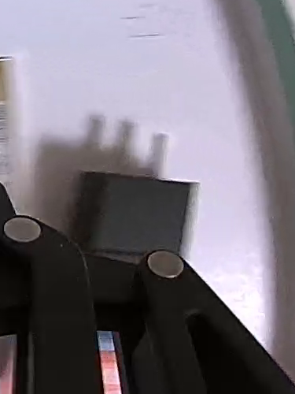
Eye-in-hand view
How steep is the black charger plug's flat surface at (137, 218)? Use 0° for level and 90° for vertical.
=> 5 deg.
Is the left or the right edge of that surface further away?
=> The right edge.
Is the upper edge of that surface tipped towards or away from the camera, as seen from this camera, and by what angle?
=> Towards the camera by 5 deg.
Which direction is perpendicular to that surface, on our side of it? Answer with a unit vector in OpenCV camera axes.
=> (0.38, 0.04, -0.92)
